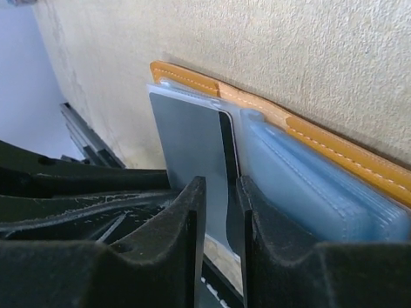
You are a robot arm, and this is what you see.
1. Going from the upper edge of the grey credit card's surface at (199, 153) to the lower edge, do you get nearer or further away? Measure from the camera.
further away
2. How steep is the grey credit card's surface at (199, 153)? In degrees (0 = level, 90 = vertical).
13 degrees
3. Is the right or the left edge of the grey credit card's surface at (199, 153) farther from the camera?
left
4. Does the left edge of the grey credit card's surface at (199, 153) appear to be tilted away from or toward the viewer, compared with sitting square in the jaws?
away
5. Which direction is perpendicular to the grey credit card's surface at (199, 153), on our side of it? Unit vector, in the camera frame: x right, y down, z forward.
x=-0.70, y=0.45, z=-0.55
